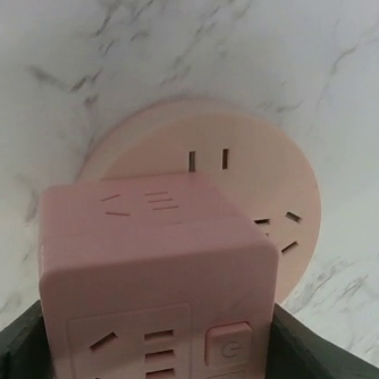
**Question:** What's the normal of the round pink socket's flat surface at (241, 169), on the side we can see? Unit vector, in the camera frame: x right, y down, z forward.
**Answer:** [0.29, 0.26, -0.92]

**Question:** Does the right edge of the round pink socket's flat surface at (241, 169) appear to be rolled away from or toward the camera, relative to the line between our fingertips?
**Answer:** Away.

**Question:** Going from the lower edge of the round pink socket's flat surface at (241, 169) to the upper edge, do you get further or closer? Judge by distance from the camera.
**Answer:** Closer.

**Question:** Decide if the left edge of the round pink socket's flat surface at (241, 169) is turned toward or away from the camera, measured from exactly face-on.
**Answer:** Toward.

